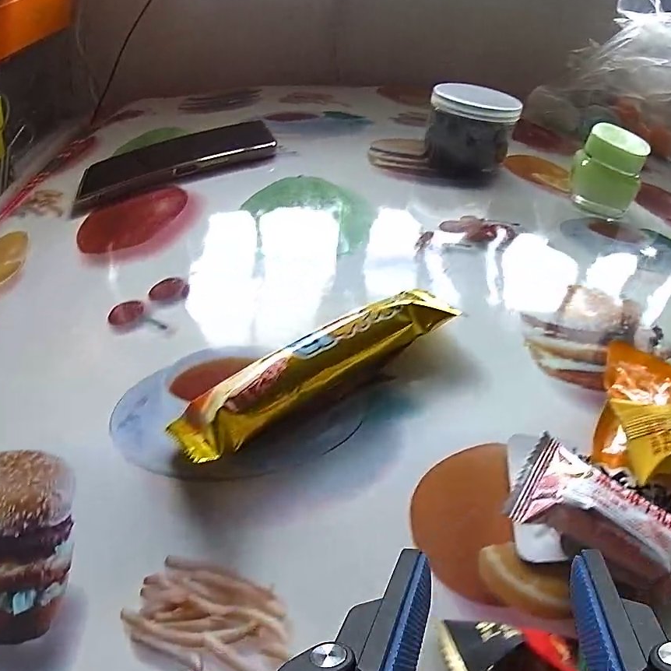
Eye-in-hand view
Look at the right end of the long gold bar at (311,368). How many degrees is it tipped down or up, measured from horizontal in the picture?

up by 30 degrees

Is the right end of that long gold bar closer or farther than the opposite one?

farther

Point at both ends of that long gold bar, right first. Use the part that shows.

(450,293) and (179,453)

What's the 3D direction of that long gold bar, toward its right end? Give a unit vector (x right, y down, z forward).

(0.80, -0.42, 0.42)

